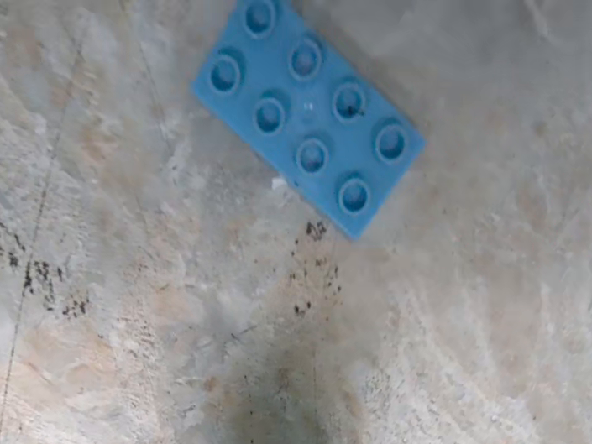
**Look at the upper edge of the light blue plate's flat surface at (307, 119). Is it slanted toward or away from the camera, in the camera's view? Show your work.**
Normal (right, down, forward): [0.00, -0.09, -1.00]
Result: Away.

